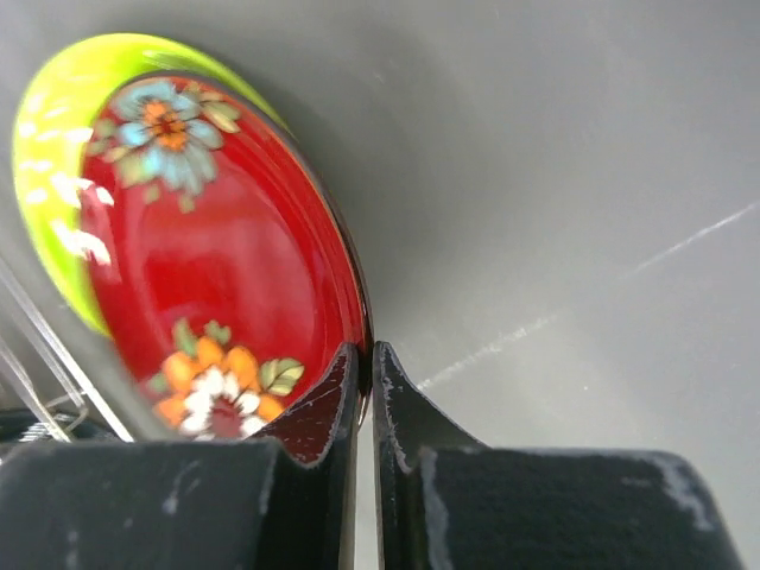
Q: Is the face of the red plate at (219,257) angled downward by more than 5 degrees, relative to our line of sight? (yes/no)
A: yes
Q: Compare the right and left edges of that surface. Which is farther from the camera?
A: left
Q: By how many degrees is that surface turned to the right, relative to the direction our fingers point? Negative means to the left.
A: -22
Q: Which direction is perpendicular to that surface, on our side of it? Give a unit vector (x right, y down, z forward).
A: [-0.31, 0.29, -0.90]
